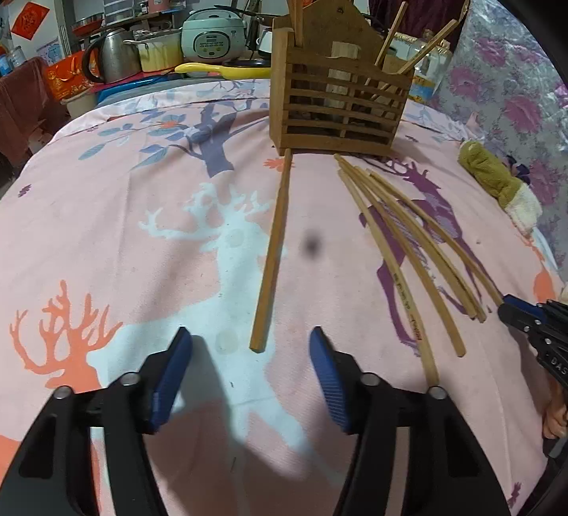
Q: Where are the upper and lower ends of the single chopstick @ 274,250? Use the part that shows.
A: 289,148 and 256,353
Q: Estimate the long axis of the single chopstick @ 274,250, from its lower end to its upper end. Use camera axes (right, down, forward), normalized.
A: (0.10, -0.79, 0.61)
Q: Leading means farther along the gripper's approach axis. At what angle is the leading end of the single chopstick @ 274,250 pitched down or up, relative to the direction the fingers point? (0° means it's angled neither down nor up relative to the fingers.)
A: 41 degrees up
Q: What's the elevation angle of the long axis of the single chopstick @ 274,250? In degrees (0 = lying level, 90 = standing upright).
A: 0 degrees
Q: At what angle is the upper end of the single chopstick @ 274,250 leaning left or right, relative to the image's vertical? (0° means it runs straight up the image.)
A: 9 degrees right
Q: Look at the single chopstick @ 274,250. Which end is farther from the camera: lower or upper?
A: the upper end
